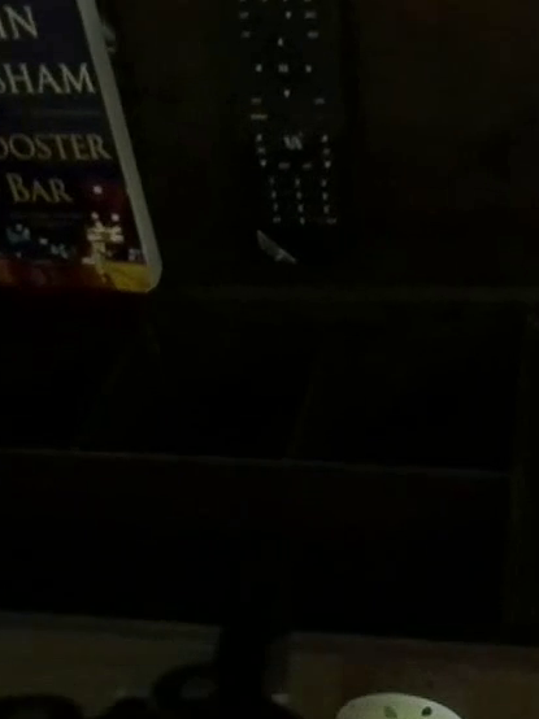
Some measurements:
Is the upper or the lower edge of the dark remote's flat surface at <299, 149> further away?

lower

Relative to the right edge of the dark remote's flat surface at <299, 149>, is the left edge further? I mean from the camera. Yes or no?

yes

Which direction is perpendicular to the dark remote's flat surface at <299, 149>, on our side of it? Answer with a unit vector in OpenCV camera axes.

[-0.22, 0.62, -0.75]

